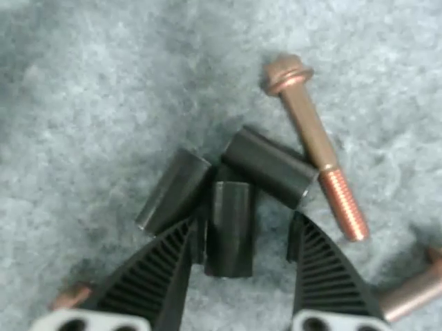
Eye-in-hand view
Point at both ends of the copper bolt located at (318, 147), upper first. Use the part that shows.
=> (279, 57) and (359, 240)
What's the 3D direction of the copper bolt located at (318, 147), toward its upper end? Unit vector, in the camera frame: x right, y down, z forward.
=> (-0.36, -0.92, 0.13)
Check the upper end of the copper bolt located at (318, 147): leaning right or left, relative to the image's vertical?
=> Left.
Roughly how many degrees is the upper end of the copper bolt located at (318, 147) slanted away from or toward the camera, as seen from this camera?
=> Away from the camera by 4 degrees.
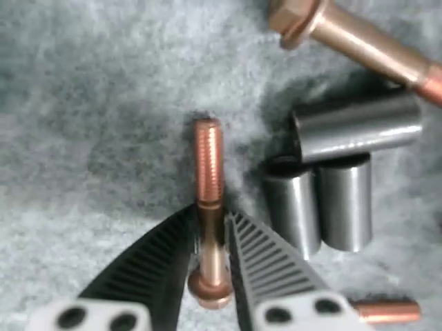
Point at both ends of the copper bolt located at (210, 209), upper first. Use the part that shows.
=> (209, 119) and (212, 308)
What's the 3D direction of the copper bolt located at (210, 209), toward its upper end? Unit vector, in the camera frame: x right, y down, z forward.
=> (0.00, -0.90, -0.43)
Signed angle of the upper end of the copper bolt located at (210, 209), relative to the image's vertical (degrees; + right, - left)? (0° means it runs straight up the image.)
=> -1
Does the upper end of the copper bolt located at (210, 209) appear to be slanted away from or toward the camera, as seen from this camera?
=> Toward the camera.
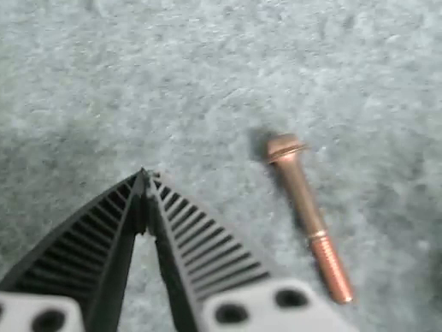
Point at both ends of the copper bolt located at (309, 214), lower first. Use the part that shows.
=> (344, 303) and (278, 136)
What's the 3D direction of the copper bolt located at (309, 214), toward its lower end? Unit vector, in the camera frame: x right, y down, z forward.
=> (0.31, 0.93, -0.18)
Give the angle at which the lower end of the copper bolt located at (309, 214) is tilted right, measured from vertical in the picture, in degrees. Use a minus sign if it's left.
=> 22
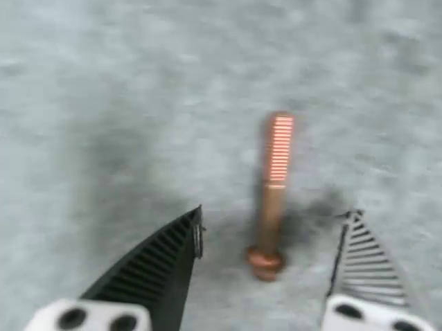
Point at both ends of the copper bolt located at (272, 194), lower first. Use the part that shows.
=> (262, 280) and (282, 112)
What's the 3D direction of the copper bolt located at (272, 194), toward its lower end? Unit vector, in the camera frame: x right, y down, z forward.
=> (-0.06, 0.95, 0.30)
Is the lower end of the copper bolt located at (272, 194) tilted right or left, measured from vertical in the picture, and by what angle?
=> Left by 7 degrees.
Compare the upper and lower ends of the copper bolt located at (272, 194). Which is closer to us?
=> The upper end.
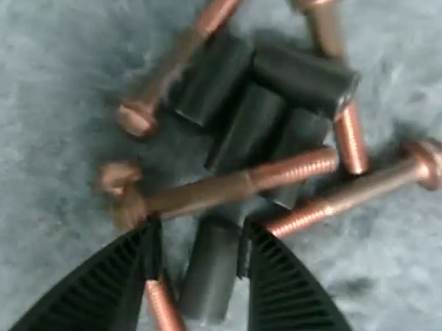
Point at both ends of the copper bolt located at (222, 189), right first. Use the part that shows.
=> (337, 158) and (113, 218)
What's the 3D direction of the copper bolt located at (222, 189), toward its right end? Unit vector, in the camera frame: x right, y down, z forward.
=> (0.96, -0.27, -0.04)
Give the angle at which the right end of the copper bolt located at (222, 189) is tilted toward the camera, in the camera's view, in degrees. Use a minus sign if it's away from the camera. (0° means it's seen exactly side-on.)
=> 3
